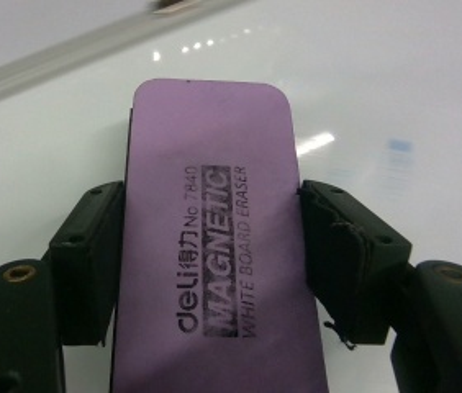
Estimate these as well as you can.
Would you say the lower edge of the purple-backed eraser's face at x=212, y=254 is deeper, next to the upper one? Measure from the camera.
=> no
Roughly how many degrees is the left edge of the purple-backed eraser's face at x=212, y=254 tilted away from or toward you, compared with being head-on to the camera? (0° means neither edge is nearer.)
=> 8 degrees toward
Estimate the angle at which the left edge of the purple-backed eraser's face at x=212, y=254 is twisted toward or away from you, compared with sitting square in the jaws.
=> 2 degrees toward
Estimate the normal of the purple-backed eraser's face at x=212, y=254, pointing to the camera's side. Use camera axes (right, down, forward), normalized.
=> [0.17, -0.40, -0.90]
